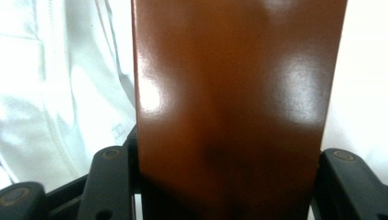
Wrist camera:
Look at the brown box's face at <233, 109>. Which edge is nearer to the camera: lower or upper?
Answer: upper
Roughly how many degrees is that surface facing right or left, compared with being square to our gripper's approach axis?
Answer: 3° left
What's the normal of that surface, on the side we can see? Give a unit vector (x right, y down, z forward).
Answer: (-0.05, 0.22, -0.97)
